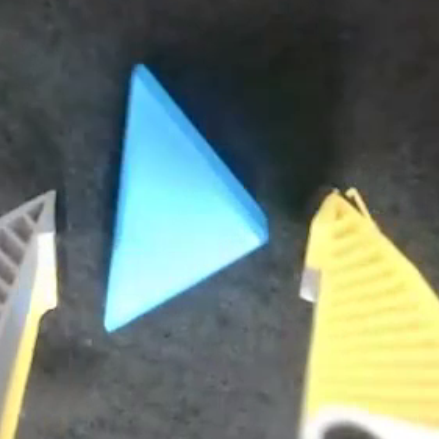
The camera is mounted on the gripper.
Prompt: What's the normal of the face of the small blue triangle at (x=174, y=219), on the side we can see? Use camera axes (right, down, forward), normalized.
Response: [0.02, 0.48, -0.88]

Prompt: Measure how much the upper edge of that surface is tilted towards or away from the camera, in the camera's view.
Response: towards the camera by 29°

